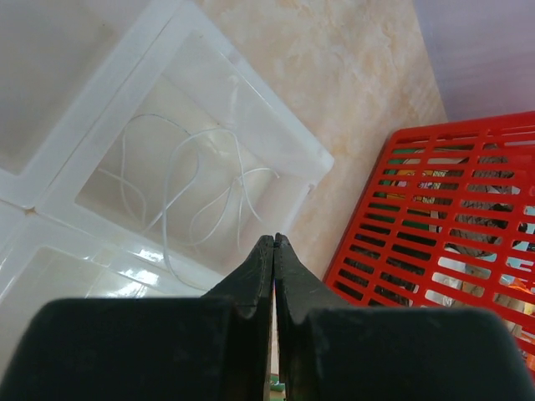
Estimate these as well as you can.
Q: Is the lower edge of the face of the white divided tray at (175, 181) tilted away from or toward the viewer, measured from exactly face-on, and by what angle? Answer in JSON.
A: {"direction": "away", "degrees": 7}
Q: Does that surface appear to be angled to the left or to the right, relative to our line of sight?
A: Right
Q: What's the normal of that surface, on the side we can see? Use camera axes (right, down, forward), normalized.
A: x=0.60, y=0.17, z=-0.79
